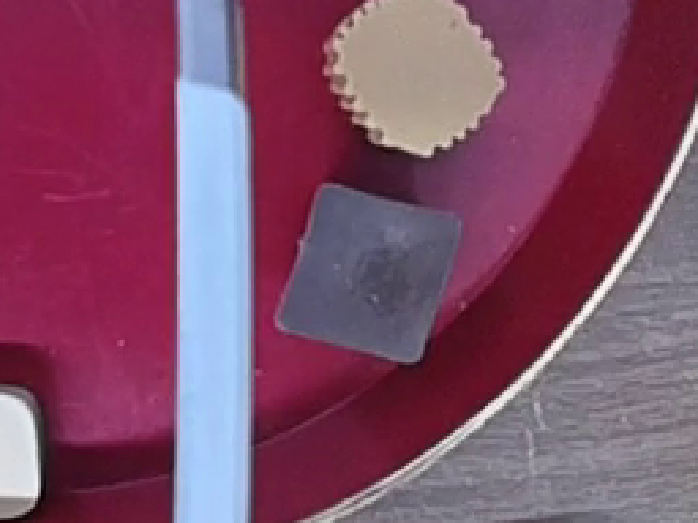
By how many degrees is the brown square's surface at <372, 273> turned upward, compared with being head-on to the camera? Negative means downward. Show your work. Normal (right, down, forward): x=0.15, y=0.18, z=-0.97
Result: -11
